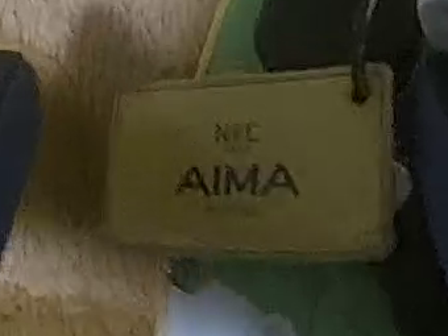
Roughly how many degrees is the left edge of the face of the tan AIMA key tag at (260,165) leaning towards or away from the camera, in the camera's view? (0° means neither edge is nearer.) away from the camera by 23 deg
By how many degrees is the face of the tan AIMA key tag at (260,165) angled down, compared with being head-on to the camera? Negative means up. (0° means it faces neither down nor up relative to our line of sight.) -4
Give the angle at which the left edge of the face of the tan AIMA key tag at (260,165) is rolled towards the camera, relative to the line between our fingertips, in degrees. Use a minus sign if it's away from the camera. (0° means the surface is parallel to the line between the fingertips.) -26
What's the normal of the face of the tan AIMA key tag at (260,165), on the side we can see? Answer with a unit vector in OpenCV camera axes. x=-0.43, y=-0.07, z=-0.90
